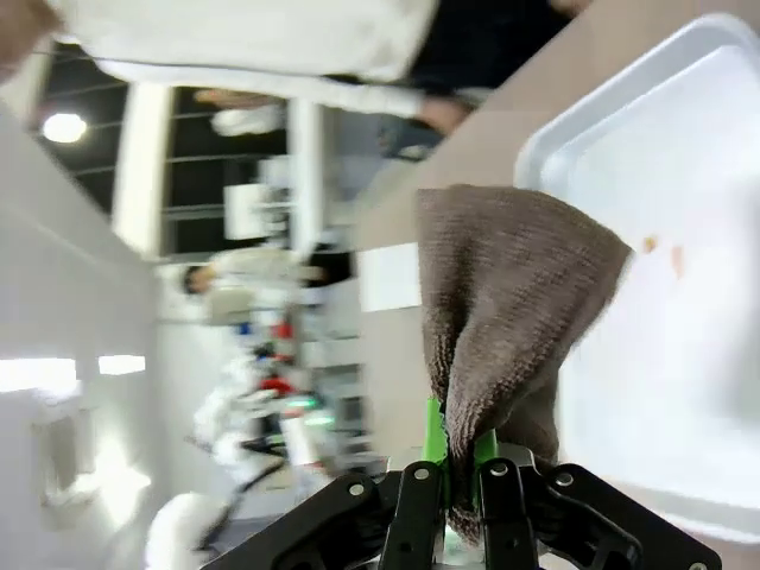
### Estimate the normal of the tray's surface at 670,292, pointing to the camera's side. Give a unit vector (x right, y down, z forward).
x=-0.95, y=0.04, z=-0.32

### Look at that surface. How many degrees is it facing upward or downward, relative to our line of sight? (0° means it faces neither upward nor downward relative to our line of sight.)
3 deg down

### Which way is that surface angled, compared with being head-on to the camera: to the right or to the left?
left

